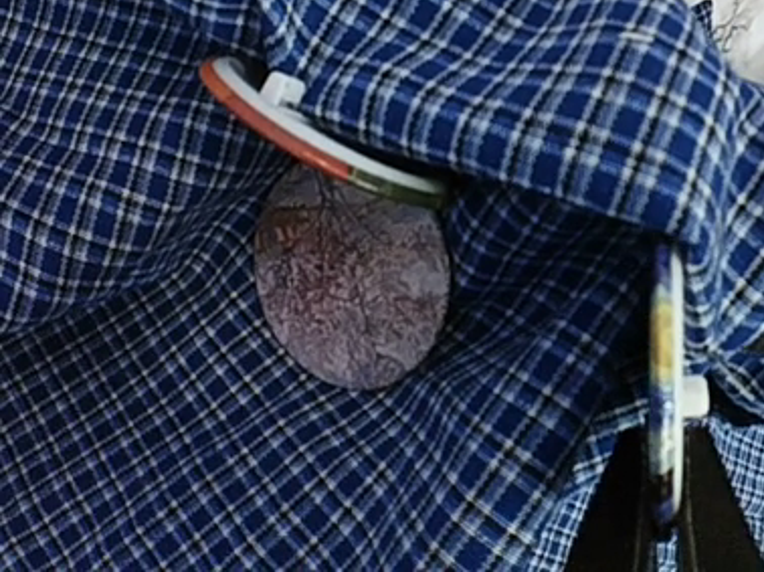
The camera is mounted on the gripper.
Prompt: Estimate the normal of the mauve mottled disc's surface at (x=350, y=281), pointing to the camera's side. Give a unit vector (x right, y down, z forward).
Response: [-0.56, 0.09, -0.82]

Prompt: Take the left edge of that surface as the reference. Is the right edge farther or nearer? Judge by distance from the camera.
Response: Nearer

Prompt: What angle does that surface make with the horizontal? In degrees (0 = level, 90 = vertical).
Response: 56 degrees

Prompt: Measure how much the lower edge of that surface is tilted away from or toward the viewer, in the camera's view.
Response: 6 degrees away from the viewer

